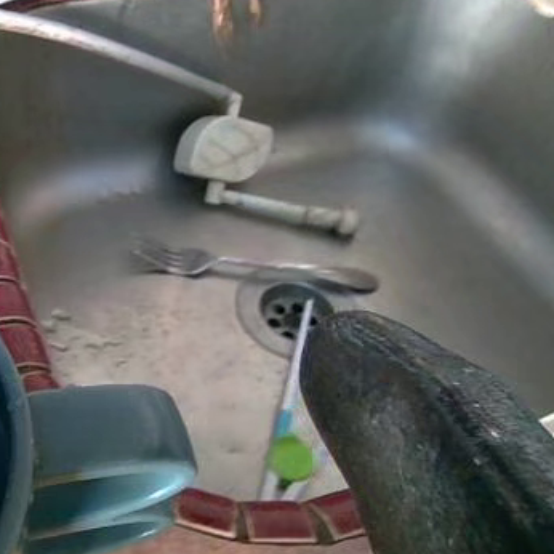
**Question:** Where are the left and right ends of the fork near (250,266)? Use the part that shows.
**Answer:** (131,254) and (379,279)

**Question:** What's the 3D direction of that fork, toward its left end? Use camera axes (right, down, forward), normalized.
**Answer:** (-0.95, -0.10, -0.28)

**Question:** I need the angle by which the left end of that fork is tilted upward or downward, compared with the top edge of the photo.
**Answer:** up by 6°

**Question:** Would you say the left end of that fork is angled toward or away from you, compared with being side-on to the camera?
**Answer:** toward

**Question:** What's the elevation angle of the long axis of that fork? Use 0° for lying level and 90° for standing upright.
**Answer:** 2°

